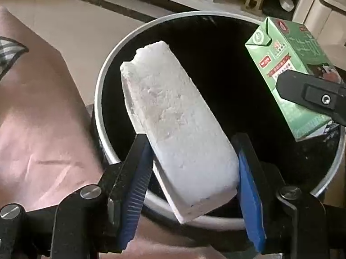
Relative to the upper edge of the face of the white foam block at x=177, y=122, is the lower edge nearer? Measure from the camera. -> Yep.
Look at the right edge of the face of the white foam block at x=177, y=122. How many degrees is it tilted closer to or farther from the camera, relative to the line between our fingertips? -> Closer by 4 degrees.
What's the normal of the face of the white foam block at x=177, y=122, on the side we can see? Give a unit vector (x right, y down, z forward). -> (-0.09, -0.53, -0.84)
